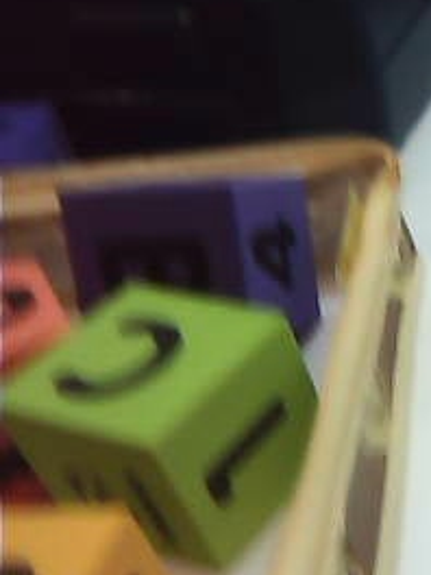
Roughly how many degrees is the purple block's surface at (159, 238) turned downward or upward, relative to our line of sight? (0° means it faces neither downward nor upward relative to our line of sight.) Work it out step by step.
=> Normal (right, down, forward): x=-0.38, y=0.23, z=-0.90
Result: 12° down.
